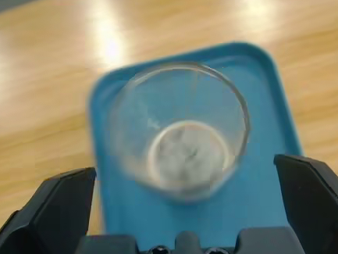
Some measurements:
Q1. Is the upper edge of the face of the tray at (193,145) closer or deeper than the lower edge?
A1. Deeper.

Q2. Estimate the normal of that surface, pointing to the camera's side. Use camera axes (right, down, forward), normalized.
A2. [-0.19, -0.38, -0.91]

